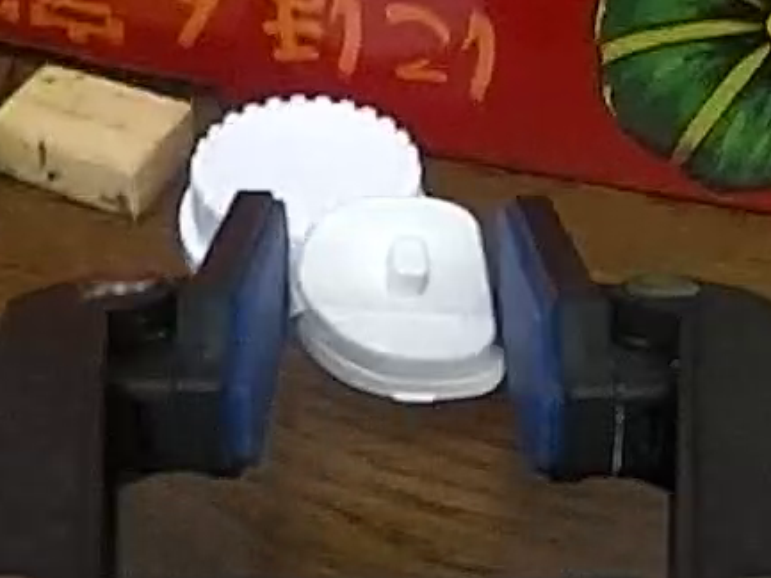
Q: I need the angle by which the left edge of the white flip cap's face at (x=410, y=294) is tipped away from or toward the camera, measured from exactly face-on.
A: Toward by 3°.
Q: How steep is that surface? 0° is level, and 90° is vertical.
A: 3°.
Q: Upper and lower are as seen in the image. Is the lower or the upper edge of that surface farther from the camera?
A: Upper.
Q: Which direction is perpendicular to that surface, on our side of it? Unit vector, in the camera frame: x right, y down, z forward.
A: x=0.02, y=-0.68, z=-0.73
